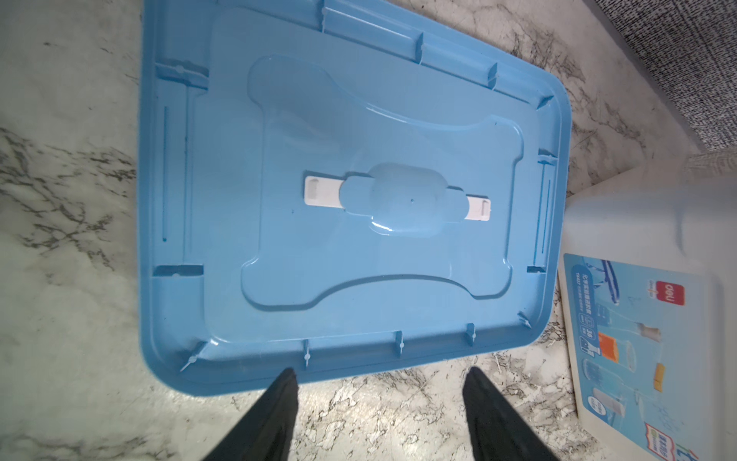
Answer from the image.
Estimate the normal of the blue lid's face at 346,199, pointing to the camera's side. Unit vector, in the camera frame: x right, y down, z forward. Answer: [0.33, 0.07, -0.94]
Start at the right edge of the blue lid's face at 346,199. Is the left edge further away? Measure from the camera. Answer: no
